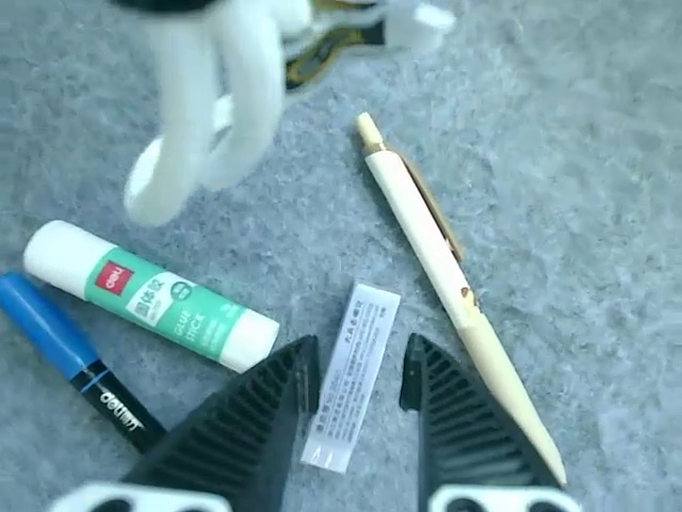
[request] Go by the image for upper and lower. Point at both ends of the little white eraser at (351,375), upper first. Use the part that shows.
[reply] (377,289) and (323,469)
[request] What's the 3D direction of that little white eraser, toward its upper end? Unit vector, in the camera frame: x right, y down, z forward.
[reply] (0.29, -0.96, -0.01)
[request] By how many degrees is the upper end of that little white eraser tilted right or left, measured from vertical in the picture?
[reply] right by 17°
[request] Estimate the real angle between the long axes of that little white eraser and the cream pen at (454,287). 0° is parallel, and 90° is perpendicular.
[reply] 45°
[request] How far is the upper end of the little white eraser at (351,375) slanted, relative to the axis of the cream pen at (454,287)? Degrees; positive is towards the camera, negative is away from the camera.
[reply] 2
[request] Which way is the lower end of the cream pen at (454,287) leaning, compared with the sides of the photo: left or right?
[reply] right
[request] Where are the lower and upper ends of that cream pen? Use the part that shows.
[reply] (561,485) and (361,114)
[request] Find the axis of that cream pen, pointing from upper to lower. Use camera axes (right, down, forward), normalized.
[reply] (0.47, 0.88, -0.02)
